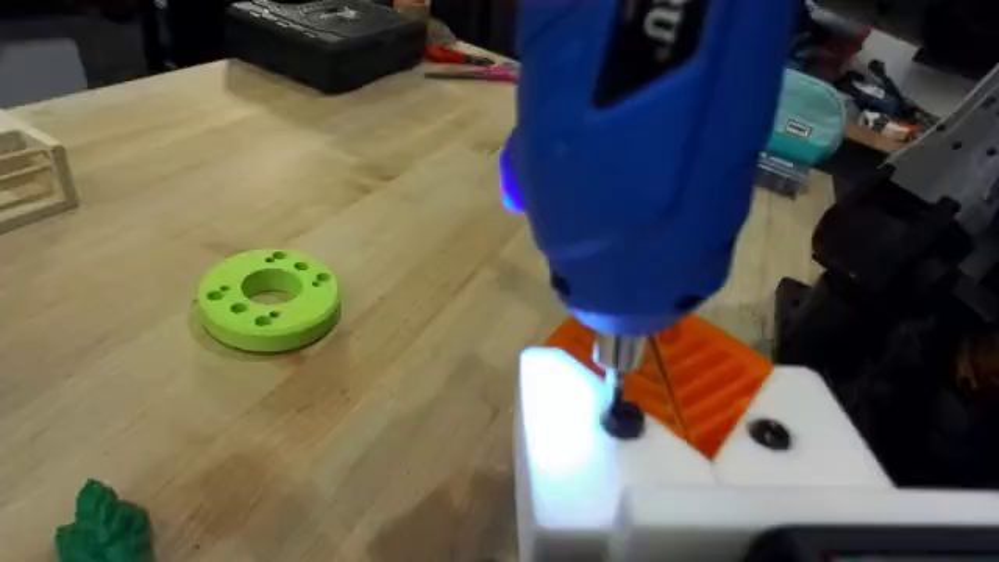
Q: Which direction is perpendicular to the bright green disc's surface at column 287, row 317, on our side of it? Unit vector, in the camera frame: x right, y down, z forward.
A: [0.21, -0.77, -0.60]
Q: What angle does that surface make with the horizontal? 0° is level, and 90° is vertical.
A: 1°
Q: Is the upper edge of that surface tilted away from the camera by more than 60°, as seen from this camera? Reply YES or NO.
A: NO
